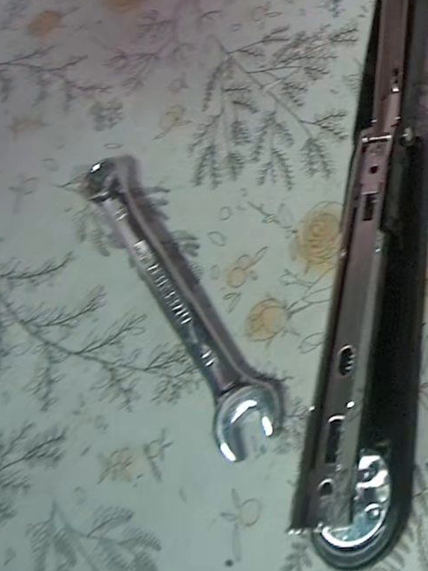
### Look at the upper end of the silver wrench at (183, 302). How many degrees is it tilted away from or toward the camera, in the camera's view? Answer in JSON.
{"direction": "away", "degrees": 34}

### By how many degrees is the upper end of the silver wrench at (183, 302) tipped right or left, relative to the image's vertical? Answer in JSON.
{"direction": "left", "degrees": 31}

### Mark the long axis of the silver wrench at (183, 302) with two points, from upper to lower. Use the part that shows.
(99, 162) and (266, 440)

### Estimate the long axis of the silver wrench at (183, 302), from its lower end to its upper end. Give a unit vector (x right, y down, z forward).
(-0.47, -0.71, 0.53)

